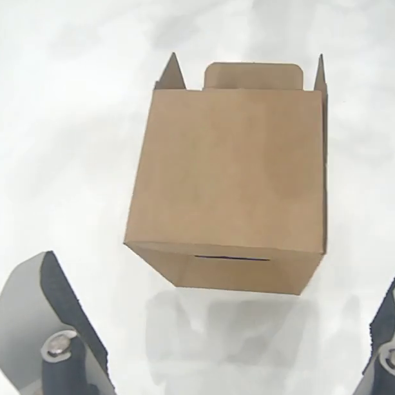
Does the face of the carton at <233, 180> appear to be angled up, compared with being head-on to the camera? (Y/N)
Y
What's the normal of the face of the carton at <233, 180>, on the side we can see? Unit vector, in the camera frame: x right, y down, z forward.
(-0.18, -0.48, -0.86)
